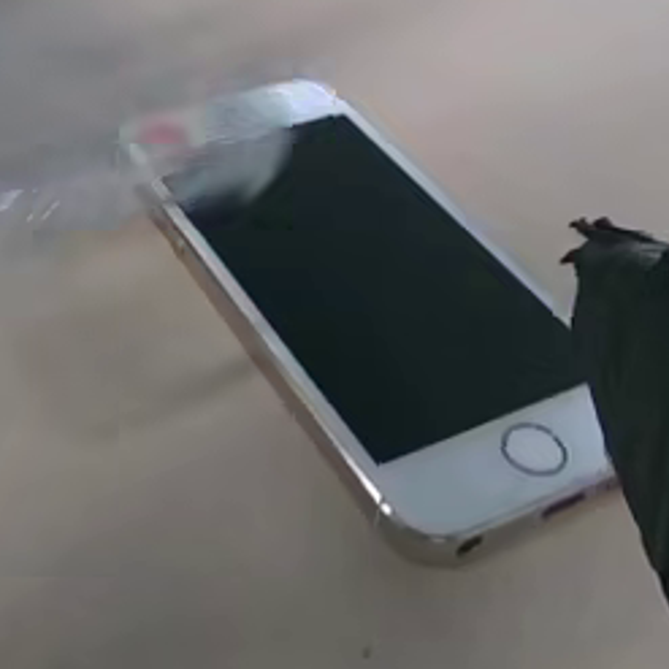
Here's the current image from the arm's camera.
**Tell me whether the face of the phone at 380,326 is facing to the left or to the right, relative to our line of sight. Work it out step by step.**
Normal (right, down, forward): x=0.12, y=-0.67, z=-0.74
Result: right

